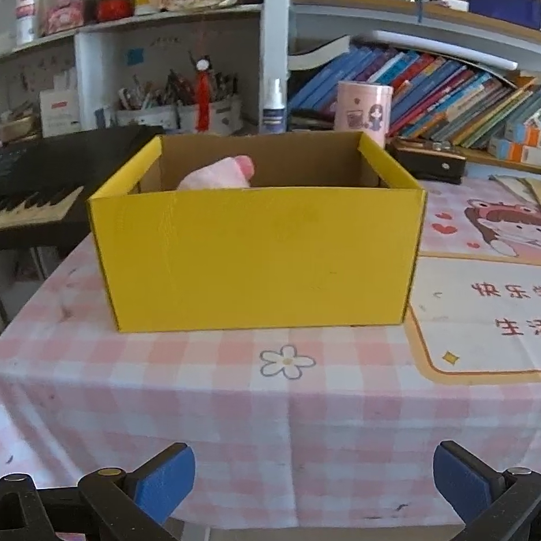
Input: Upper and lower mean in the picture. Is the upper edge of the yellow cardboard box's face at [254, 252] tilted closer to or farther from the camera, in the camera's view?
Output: Closer to the camera
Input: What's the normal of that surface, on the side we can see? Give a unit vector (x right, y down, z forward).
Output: x=0.02, y=0.50, z=-0.87
